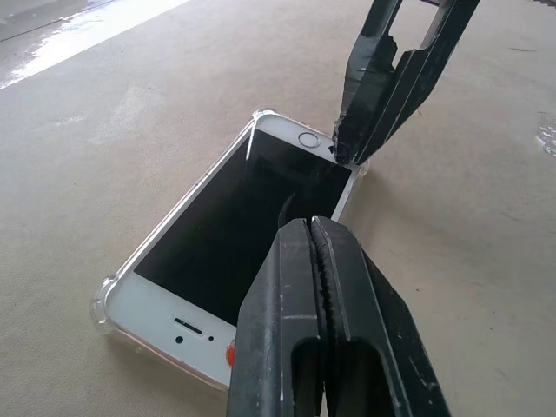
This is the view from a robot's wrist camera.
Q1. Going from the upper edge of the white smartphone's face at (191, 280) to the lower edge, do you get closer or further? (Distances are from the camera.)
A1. closer

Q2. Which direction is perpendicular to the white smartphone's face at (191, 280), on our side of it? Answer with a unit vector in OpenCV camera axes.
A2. [0.15, -0.58, -0.80]

